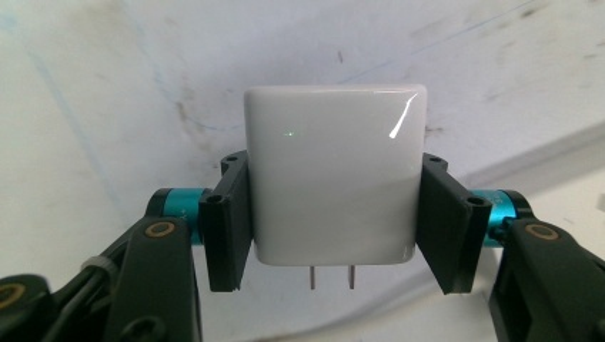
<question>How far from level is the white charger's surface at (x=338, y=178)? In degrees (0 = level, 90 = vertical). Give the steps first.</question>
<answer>Normal (right, down, forward): (-0.03, 0.27, -0.96)
Up: (0.00, 0.19, -0.98)
Result: 5°</answer>
